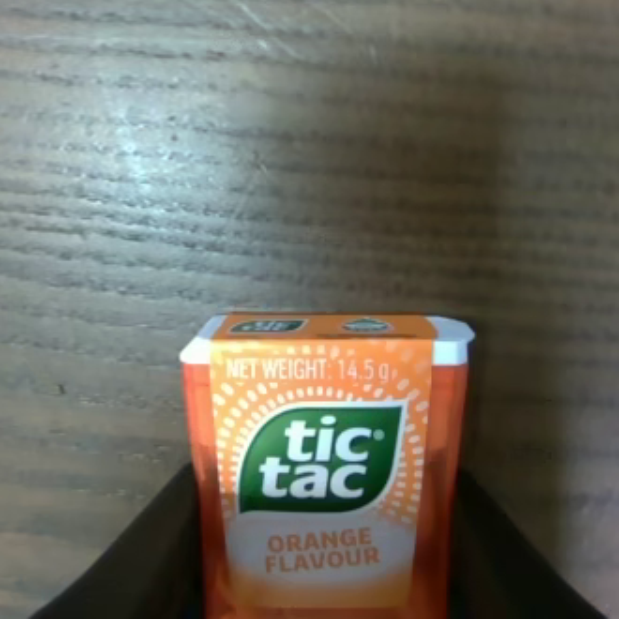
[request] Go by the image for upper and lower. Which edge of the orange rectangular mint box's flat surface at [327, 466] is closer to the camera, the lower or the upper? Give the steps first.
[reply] Normal (right, down, forward): x=0.01, y=0.19, z=-0.98
Result: the upper edge
